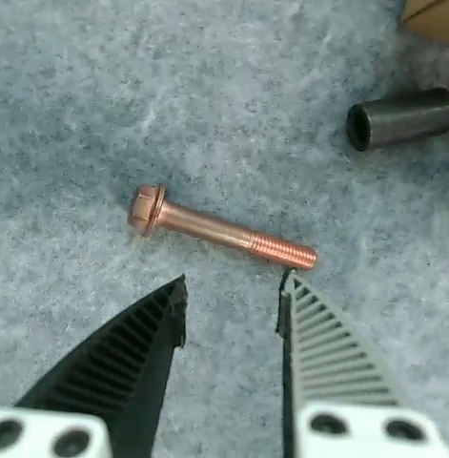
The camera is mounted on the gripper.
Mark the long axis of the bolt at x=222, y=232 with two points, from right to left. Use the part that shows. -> x=315, y=264 and x=132, y=201
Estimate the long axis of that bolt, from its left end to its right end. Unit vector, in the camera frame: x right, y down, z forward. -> [0.92, 0.32, 0.23]
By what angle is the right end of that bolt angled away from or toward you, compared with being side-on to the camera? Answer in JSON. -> {"direction": "away", "degrees": 14}
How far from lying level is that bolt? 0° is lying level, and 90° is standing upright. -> 2 degrees.
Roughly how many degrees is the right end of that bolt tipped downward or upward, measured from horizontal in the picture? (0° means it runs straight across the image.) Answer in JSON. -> {"direction": "down", "degrees": 19}
